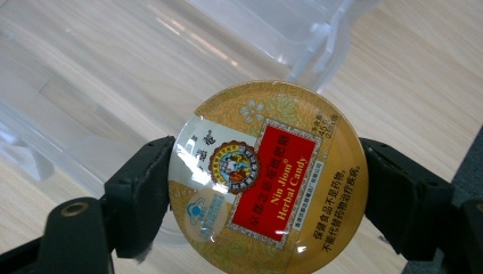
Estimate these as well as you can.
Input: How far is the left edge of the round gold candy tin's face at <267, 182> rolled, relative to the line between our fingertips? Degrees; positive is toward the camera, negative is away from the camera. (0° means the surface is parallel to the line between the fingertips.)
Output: -3
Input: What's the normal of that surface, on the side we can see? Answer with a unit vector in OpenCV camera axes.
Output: x=-0.05, y=-0.03, z=-1.00
